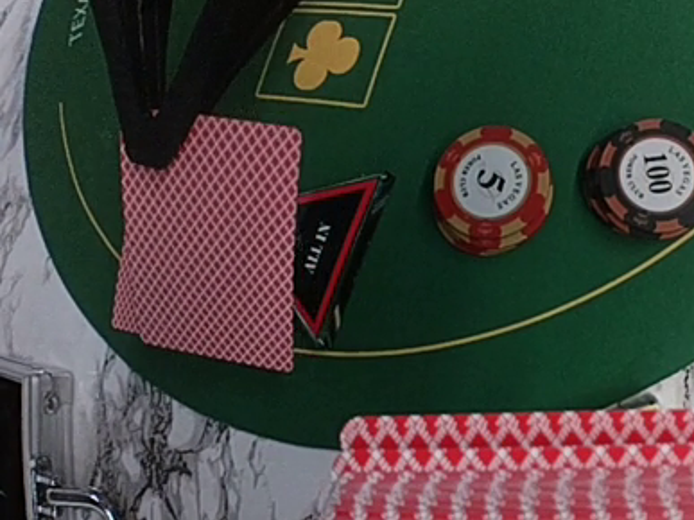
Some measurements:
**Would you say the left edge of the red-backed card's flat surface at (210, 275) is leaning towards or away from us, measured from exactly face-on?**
away

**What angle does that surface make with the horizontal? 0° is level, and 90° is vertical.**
27 degrees

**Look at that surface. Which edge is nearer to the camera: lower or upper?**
upper

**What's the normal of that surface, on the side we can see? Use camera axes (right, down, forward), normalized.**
[-0.38, 0.35, -0.86]

